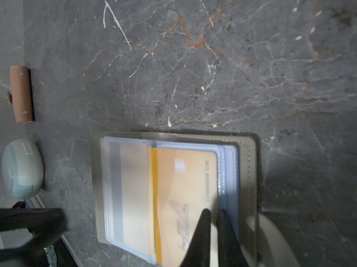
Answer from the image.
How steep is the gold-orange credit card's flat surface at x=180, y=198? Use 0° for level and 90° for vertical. 3 degrees.
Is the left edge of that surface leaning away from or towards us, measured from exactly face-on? Away from us.
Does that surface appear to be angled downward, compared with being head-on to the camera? Yes.
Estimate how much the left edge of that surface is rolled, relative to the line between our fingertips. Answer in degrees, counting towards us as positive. -26
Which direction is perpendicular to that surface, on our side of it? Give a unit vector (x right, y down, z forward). x=-0.65, y=0.10, z=-0.76
